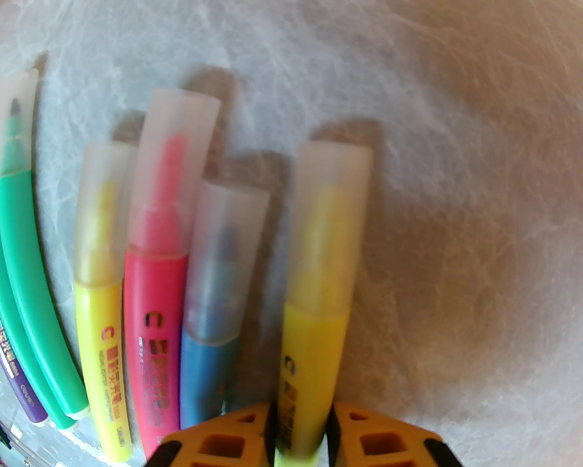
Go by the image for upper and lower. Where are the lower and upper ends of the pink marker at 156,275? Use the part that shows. 159,458 and 189,92
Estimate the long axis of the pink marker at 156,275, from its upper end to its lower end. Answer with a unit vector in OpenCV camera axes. [-0.22, 0.96, 0.16]
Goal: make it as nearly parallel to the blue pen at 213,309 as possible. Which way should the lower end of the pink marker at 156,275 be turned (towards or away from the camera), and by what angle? turn it 3° towards the camera
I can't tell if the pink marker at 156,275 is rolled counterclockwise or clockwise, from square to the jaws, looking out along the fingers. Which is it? clockwise
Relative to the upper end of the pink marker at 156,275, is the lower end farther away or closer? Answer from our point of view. farther away
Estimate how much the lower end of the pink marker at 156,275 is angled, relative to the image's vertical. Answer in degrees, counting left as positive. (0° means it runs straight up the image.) 5
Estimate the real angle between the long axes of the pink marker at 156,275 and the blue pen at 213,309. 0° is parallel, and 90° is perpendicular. 3°
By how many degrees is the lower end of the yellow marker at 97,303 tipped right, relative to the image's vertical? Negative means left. 2
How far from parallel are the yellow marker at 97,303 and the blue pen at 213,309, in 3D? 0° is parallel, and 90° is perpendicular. 5°
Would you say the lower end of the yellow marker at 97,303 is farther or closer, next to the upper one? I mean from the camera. farther
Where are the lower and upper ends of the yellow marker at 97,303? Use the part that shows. 123,461 and 111,142
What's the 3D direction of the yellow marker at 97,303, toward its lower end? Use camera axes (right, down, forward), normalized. [-0.23, 0.95, 0.18]
